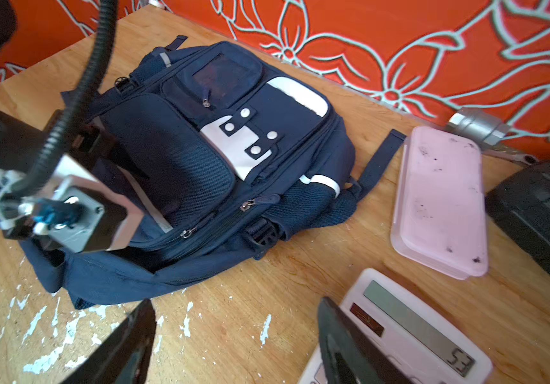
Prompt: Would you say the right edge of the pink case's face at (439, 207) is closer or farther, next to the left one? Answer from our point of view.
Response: farther

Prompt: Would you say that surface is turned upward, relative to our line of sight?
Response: yes

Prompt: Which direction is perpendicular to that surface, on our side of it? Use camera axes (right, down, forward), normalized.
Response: [0.10, -0.48, -0.87]

